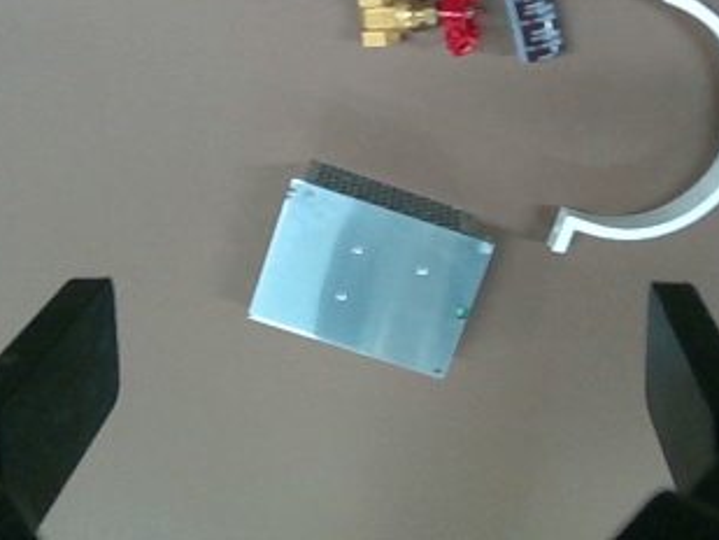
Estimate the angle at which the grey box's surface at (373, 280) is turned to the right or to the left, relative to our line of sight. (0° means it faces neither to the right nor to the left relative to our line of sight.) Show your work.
Normal (right, down, forward): x=-0.09, y=0.44, z=-0.89
Result: left by 5 deg
